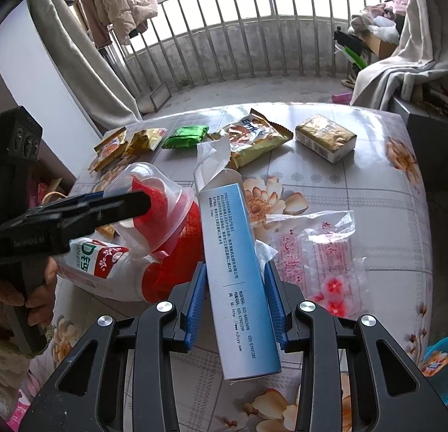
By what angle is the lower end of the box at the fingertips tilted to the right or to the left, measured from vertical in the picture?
to the right by 9°

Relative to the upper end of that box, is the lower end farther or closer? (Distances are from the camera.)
closer

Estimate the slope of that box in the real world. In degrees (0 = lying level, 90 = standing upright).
2°

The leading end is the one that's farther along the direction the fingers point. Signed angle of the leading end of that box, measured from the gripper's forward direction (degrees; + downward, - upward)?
-40

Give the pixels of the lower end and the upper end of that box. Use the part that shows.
252,377 and 221,184

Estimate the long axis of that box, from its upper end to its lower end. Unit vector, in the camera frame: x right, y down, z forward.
x=0.11, y=0.80, z=-0.59

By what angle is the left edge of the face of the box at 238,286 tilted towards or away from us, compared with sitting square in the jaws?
away from us by 10°

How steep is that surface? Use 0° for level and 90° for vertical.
3°

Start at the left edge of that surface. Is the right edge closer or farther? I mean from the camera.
closer

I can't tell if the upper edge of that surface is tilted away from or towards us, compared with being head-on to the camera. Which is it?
away from us

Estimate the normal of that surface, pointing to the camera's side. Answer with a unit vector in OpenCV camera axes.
x=-0.24, y=-0.55, z=-0.80

